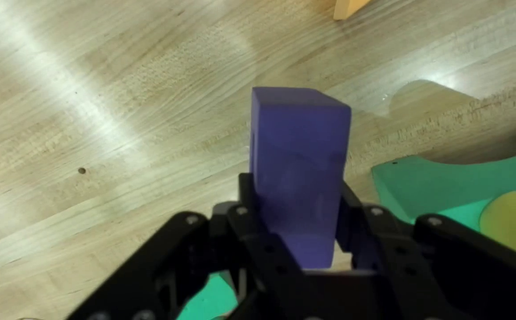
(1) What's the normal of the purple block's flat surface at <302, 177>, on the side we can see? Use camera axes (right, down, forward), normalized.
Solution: [0.06, 0.26, -0.96]
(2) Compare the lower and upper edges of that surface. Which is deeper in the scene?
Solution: The lower edge
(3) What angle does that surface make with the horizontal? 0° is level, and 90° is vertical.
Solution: 9 deg
